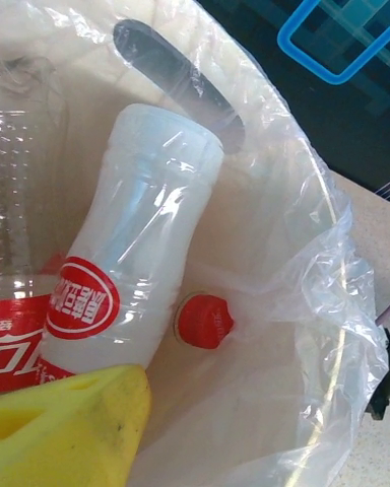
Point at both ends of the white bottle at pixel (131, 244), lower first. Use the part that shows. (75, 387) and (182, 116)
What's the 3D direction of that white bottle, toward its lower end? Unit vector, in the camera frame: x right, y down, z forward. x=-0.32, y=0.94, z=-0.11
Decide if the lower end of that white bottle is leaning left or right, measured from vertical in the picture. left
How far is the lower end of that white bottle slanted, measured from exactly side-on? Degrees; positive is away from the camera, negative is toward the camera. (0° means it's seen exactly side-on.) -4
